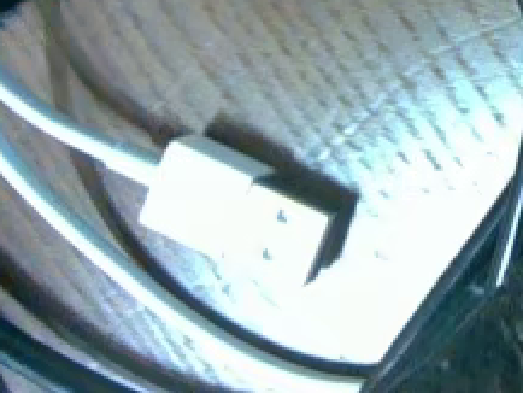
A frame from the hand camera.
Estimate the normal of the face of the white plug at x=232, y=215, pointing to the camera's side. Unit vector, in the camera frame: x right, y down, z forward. x=-0.59, y=0.29, z=-0.75
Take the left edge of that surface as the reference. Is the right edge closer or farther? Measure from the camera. closer
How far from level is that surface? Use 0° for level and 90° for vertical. 1°
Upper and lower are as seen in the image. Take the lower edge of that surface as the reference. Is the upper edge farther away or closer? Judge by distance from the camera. closer
